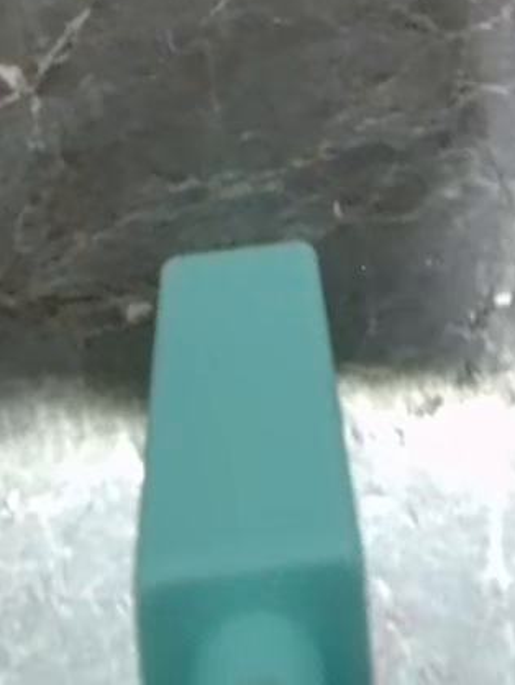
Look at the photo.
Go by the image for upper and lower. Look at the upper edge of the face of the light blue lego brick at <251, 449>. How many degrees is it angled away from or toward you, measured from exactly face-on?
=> 58 deg away
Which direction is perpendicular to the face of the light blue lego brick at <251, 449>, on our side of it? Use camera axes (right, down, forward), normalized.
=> (-0.08, -0.88, -0.47)
